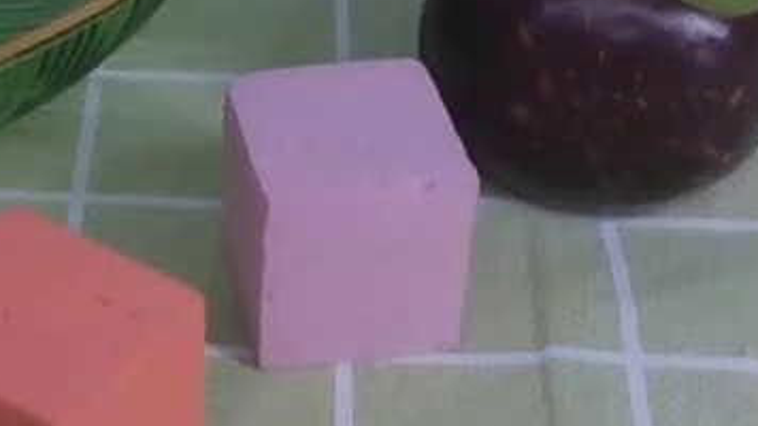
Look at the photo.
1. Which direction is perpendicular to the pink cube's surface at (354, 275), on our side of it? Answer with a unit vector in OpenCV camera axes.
[0.17, 0.60, -0.78]
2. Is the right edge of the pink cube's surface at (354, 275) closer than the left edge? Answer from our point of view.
No.
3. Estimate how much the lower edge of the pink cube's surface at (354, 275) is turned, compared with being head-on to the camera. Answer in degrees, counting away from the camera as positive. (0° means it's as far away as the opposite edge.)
40
